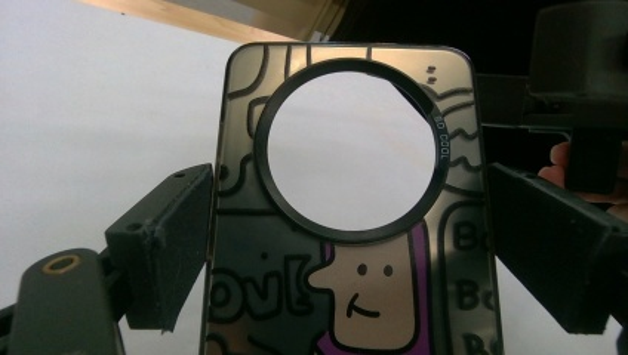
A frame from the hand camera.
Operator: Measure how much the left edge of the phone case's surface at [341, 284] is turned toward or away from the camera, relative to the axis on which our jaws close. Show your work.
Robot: Normal (right, down, forward): x=-0.02, y=-0.24, z=-0.97
Line between the fingertips: x=1.00, y=0.00, z=0.00
Result: 1° away
